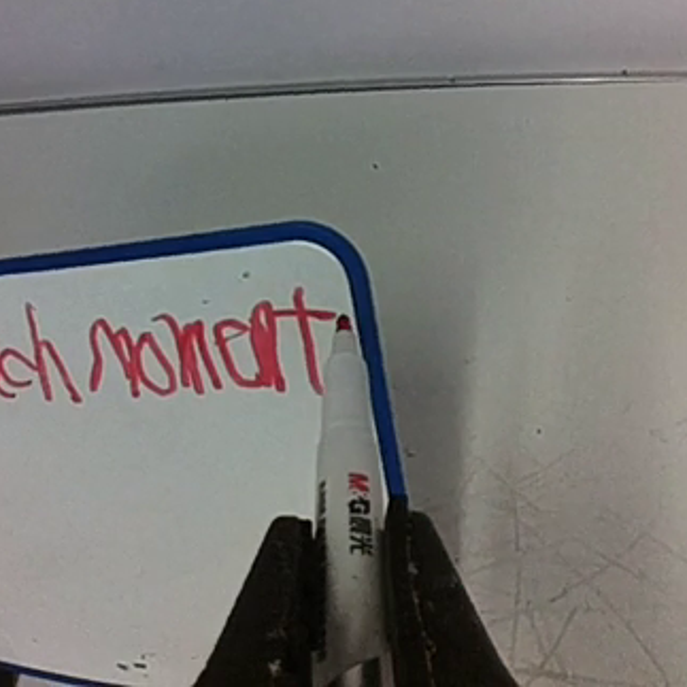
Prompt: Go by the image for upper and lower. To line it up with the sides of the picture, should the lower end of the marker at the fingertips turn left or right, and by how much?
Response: Turn it left by 2°.

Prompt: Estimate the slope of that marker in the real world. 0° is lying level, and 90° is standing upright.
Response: 23°.

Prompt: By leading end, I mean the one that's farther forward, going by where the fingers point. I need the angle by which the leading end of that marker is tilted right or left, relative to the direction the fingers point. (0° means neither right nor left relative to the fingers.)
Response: Left by 1°.

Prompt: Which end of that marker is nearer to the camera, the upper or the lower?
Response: Lower.

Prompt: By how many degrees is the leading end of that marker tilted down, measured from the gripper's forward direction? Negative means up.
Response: 10

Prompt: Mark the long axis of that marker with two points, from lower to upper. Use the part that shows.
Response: (357, 685) and (342, 315)

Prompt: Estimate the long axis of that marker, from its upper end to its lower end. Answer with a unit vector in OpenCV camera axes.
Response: [0.02, 0.49, -0.87]

